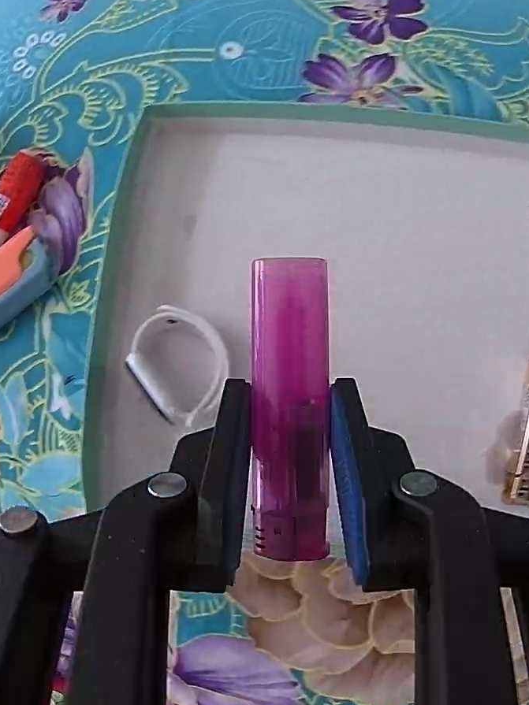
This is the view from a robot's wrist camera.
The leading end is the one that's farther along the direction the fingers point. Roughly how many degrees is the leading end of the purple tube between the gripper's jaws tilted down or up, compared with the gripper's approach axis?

67° up

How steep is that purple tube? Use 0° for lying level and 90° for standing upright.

6°

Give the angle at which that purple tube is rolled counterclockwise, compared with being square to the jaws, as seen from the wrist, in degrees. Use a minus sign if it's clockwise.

1

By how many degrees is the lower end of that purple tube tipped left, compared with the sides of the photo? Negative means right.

-1

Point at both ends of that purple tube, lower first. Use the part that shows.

293,562 and 287,257

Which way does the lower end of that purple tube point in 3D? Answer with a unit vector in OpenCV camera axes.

[0.02, 1.00, 0.03]

